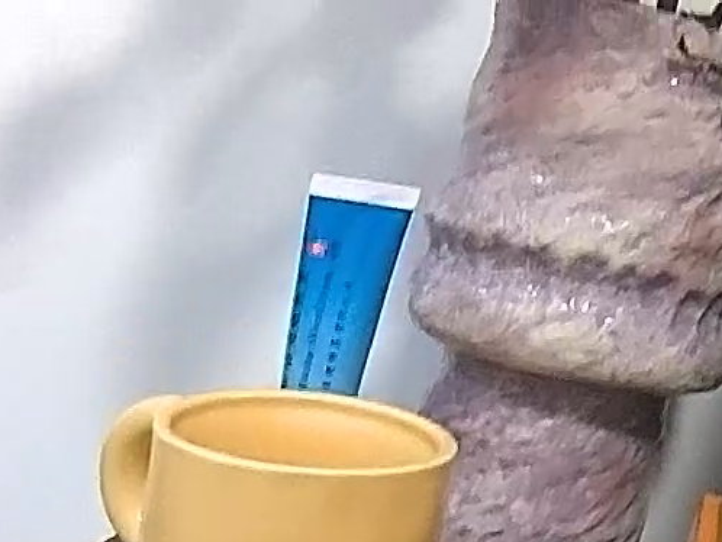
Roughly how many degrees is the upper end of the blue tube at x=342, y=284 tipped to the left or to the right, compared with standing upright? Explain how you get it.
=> Ends: upper x=365, y=179; lower x=322, y=392
Axis, lower to upper (right, down, forward): x=0.15, y=-0.99, z=-0.03
Up: x=0.17, y=-0.98, z=-0.13
Result: 1° left
